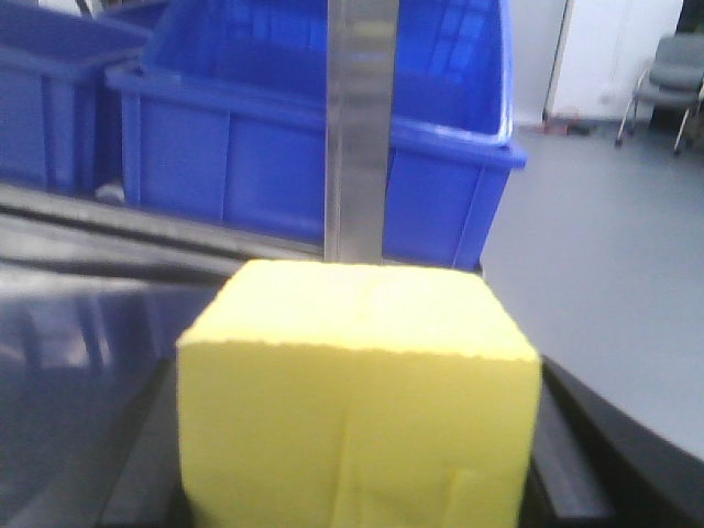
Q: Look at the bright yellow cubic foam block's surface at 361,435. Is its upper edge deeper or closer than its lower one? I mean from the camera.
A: Closer
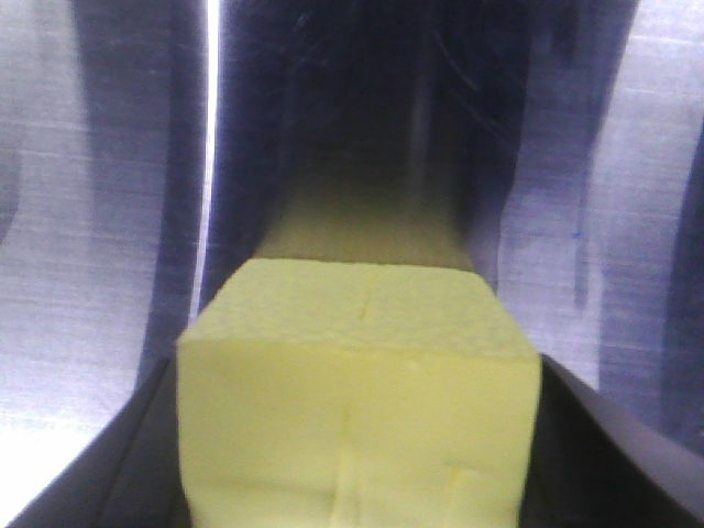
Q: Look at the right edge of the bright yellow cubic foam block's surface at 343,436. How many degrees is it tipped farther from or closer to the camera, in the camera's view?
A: Closer to the camera by 2°
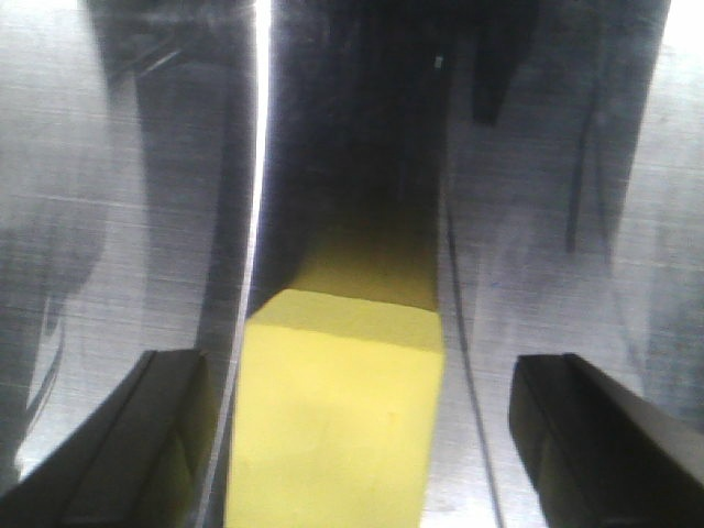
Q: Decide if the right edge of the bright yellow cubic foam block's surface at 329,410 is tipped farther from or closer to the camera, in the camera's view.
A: Closer to the camera
